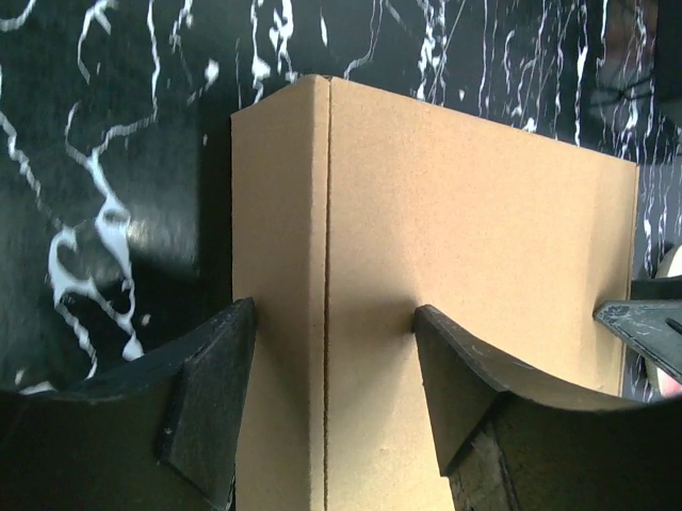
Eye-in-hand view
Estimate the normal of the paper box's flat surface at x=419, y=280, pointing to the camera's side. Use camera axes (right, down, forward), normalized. [0.60, 0.07, -0.79]
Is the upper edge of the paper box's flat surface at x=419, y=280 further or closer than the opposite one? closer
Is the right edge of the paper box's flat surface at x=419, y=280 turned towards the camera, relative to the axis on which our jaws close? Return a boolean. false
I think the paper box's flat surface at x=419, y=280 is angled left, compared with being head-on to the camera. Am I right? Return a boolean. false
